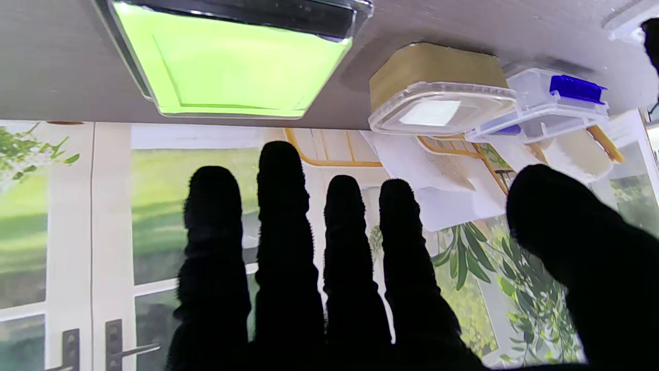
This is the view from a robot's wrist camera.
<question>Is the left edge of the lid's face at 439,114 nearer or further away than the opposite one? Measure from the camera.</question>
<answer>Nearer.</answer>
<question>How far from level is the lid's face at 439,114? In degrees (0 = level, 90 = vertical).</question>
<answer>4 degrees.</answer>
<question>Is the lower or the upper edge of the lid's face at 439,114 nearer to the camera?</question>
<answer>The upper edge.</answer>
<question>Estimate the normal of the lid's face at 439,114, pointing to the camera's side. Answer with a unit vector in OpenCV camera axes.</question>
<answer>[0.14, 0.97, -0.19]</answer>
